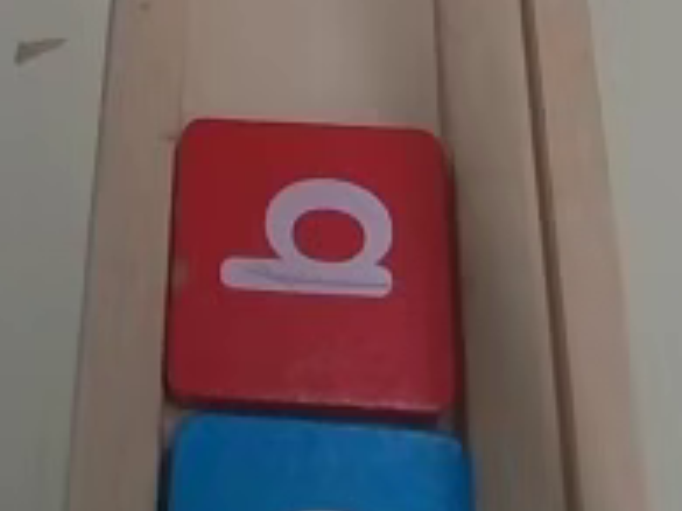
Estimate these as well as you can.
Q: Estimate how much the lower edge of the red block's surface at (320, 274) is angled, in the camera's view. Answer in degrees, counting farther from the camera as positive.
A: -17
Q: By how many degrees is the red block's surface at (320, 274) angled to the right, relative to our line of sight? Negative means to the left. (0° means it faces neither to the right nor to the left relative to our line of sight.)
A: 10
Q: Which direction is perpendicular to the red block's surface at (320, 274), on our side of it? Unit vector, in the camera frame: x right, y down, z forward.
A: (0.19, -0.29, -0.94)
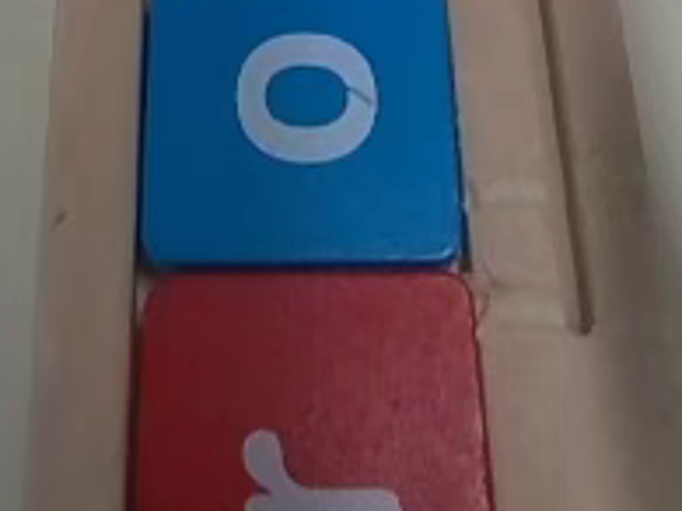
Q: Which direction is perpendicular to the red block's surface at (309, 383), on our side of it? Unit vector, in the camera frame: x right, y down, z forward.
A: (0.04, -0.20, -0.98)
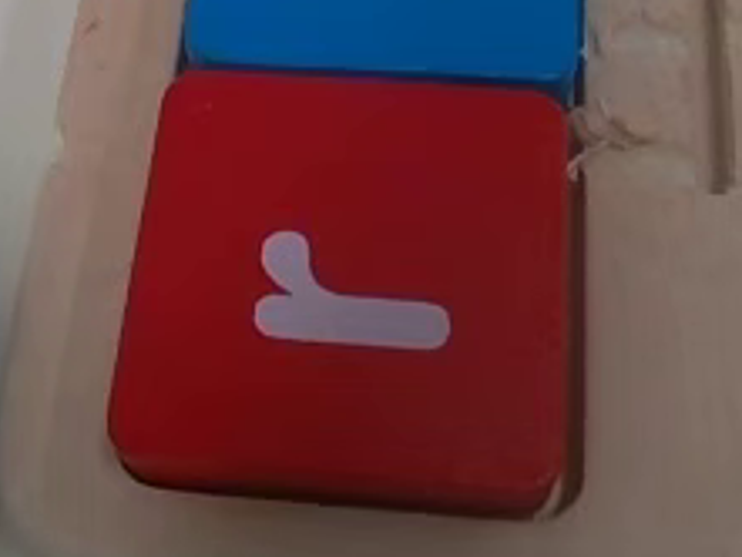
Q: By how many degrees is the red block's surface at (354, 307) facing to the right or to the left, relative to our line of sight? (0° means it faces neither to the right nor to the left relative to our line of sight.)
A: 3° left
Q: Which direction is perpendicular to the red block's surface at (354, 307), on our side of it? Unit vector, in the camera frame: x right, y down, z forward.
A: (-0.03, -0.36, -0.93)
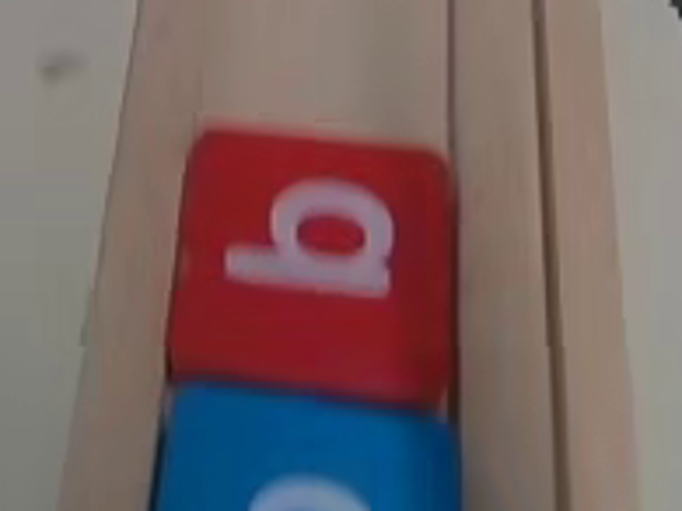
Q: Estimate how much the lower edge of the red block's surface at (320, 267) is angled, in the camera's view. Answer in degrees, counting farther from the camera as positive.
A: -29
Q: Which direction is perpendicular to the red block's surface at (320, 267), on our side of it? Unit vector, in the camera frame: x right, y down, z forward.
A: (0.18, -0.48, -0.86)
